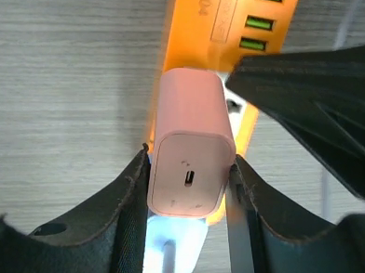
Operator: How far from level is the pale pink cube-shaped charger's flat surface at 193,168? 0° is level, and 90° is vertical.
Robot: 4°
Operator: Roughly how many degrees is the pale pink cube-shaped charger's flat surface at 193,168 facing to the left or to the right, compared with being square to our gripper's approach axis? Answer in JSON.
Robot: {"direction": "right", "degrees": 4}
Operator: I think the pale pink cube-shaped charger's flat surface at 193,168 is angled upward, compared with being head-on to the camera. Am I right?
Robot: nope
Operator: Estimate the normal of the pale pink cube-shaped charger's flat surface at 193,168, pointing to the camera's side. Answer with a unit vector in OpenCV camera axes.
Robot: (0.04, 0.58, -0.81)
